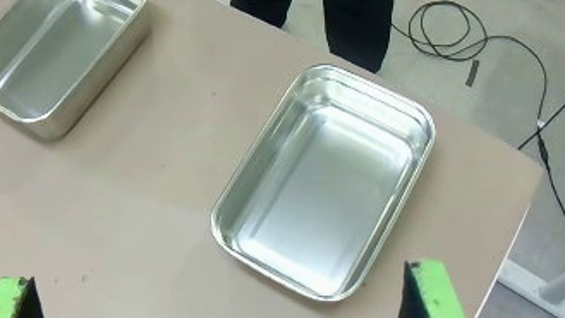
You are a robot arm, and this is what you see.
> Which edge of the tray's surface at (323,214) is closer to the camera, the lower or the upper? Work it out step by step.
Normal (right, down, forward): (0.00, -0.39, -0.92)
Result: the lower edge
